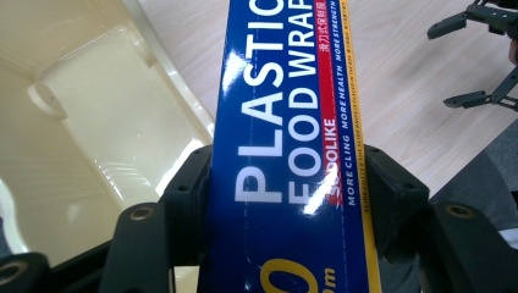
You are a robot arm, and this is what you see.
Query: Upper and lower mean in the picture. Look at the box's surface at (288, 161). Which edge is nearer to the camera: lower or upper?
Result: The lower edge
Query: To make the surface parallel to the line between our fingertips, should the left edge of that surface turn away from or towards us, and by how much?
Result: Turn it 1° towards us
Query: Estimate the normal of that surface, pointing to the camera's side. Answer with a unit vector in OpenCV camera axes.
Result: [-0.02, -0.37, -0.93]
